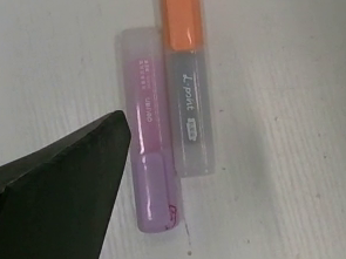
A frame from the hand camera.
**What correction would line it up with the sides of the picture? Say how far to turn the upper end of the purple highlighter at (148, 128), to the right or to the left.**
turn it right by 6 deg

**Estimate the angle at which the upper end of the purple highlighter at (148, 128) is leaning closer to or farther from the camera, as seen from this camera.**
farther by 5 deg

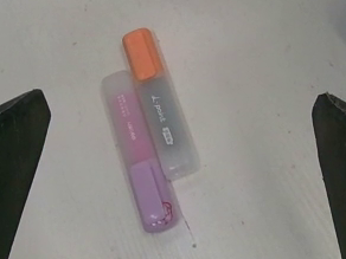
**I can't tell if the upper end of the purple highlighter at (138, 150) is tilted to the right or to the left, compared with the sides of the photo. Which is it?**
left

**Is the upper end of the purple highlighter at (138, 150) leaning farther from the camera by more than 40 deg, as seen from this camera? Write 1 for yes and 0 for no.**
0

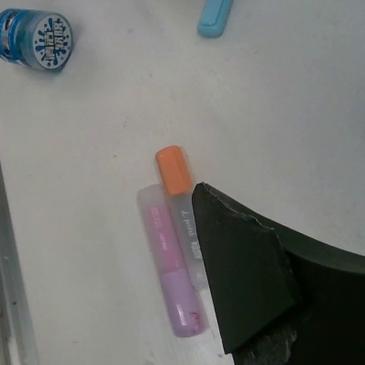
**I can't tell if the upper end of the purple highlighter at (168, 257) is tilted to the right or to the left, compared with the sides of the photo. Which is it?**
left

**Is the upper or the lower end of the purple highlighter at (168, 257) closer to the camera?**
lower

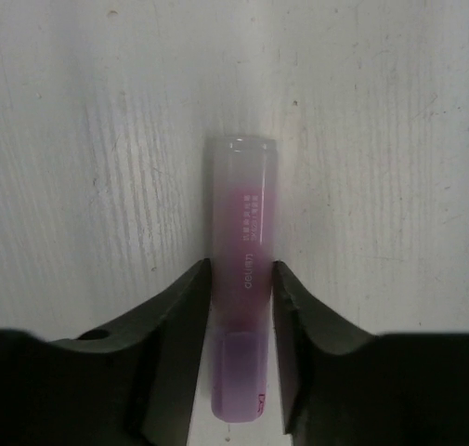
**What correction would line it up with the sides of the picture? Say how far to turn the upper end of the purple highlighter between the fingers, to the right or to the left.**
turn it left by 2 deg

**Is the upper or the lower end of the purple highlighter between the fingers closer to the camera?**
upper

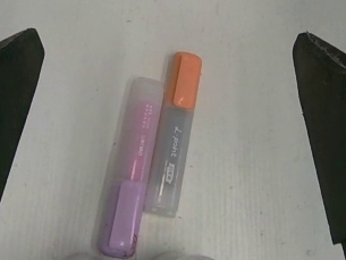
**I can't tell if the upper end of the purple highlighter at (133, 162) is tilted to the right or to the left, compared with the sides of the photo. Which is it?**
right

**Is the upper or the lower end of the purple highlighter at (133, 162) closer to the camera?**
lower

